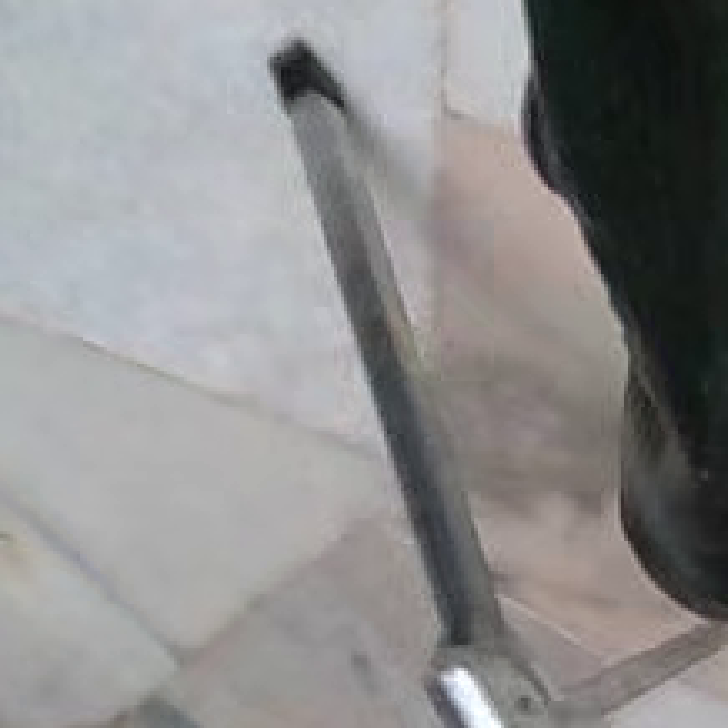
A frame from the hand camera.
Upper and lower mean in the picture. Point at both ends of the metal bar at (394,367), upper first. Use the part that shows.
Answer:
(295,44) and (484,656)
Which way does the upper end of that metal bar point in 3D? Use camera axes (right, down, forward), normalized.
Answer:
(-0.20, -0.75, 0.63)
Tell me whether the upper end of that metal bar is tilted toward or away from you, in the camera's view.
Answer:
away
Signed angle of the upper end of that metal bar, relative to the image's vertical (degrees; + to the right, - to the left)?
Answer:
-17
